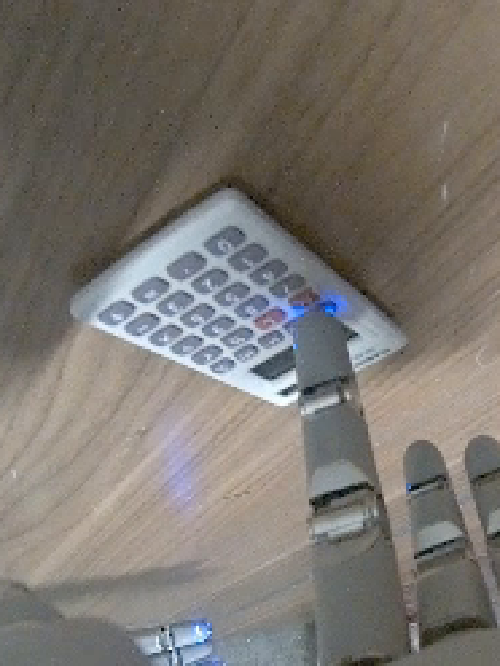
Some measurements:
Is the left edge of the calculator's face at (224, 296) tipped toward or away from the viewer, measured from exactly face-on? Toward
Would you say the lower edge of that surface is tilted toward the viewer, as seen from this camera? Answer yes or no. No
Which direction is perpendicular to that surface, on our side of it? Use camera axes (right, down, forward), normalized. x=0.12, y=0.85, z=-0.52
